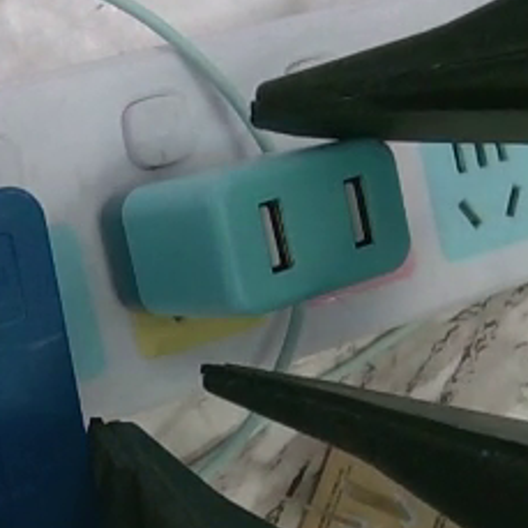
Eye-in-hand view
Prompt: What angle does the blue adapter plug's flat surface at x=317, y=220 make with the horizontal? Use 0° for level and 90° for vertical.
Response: 2°

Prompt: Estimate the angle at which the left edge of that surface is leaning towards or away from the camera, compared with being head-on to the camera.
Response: towards the camera by 37°

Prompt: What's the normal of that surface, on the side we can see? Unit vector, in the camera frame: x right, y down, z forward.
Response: [0.56, -0.04, -0.83]

